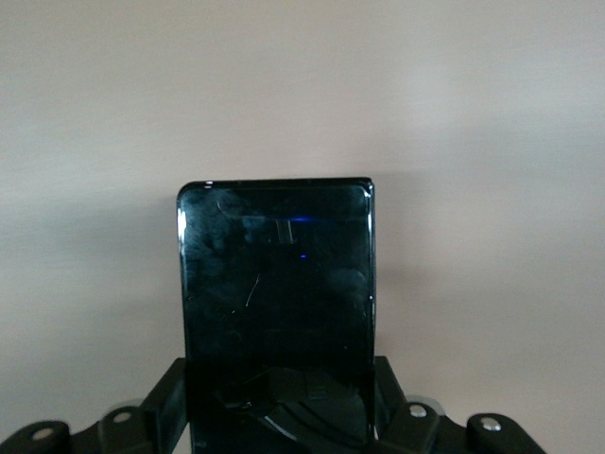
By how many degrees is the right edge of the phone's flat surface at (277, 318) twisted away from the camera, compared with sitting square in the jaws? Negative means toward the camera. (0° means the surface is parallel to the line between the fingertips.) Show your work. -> Normal (right, down, forward): x=-0.03, y=0.06, z=-1.00
Line between the fingertips: x=1.00, y=-0.02, z=-0.01
Result: -1
